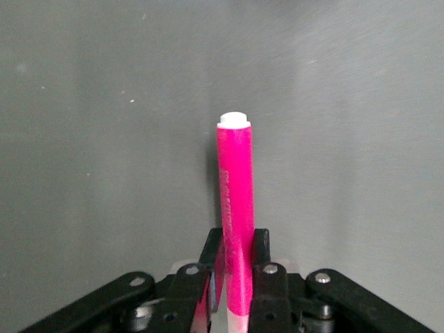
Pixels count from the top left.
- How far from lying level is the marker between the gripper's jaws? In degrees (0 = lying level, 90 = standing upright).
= 5°
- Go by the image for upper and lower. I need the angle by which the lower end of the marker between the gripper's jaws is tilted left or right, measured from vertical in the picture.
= 2° right
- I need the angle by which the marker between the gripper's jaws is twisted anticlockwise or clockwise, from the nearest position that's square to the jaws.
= 0°
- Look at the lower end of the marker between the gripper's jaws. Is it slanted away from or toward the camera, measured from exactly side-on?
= away from the camera
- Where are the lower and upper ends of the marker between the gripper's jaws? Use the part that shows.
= column 240, row 332 and column 234, row 112
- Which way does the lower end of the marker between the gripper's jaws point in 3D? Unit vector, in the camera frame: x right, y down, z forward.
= x=0.04, y=0.97, z=0.24
